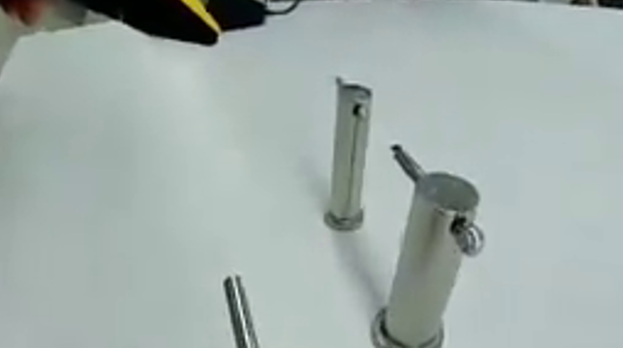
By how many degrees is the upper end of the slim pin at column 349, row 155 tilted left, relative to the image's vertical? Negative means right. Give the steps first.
Ends: upper column 354, row 80; lower column 343, row 229
Result: -4
